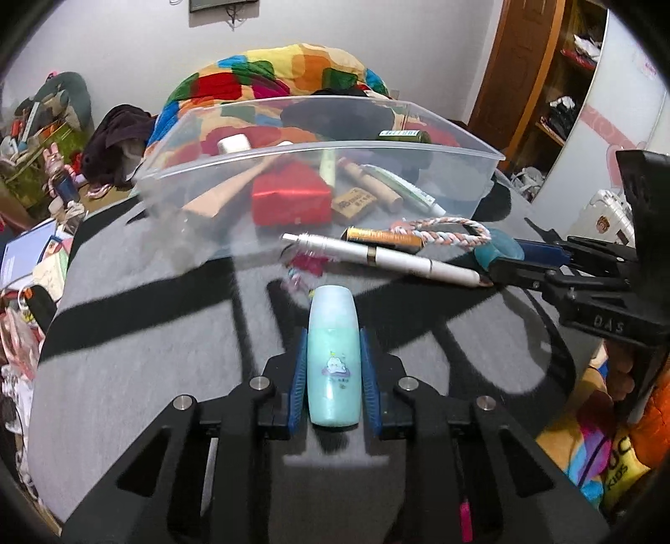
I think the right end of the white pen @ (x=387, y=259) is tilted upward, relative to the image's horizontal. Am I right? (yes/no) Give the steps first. Ends: right (x=490, y=284); left (x=282, y=237)
Result: no
